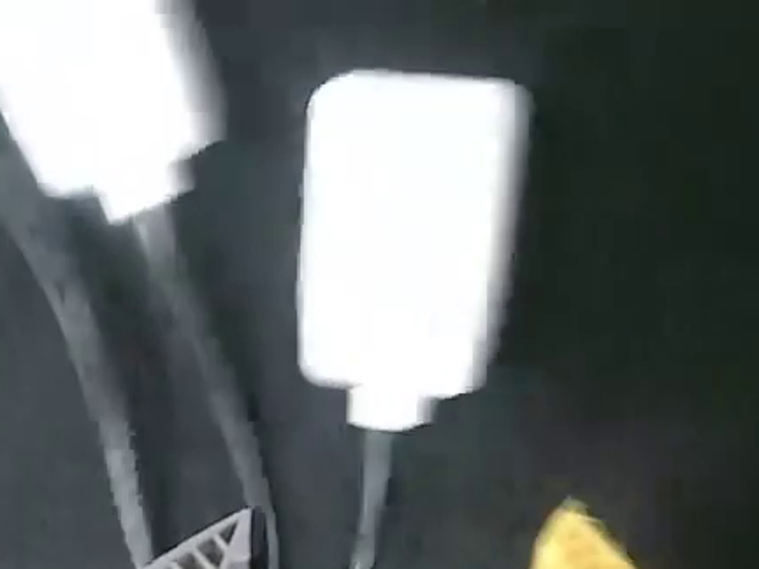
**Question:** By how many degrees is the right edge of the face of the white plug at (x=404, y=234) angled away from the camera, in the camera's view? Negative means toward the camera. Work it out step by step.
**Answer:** Normal (right, down, forward): x=-0.12, y=0.09, z=-0.99
Result: -5

